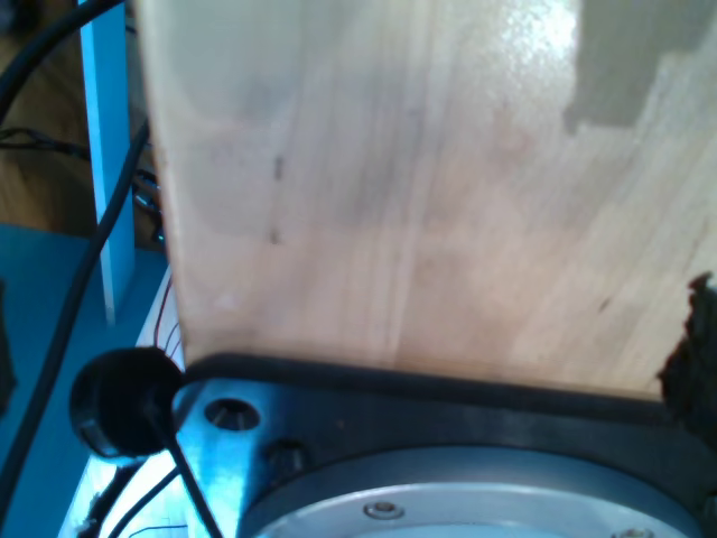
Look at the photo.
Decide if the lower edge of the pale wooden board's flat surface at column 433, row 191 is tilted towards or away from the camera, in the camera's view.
Away from the camera

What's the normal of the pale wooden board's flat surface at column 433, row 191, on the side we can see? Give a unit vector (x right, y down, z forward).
x=-0.06, y=0.67, z=-0.74

